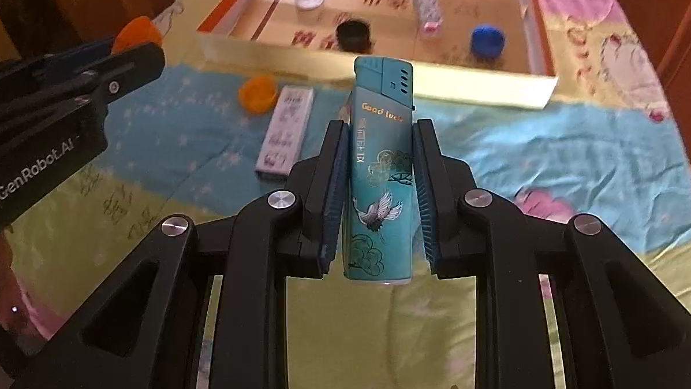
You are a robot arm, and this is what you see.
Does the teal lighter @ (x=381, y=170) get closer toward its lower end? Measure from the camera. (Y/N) Y
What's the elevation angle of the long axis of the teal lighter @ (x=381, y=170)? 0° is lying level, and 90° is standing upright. 18 degrees
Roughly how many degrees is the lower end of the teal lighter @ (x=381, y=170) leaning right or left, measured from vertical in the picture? left by 1 degree
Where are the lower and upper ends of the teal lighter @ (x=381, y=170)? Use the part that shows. (x=380, y=282) and (x=382, y=56)
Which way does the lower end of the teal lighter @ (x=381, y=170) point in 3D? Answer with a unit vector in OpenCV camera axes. (-0.04, 0.99, -0.12)
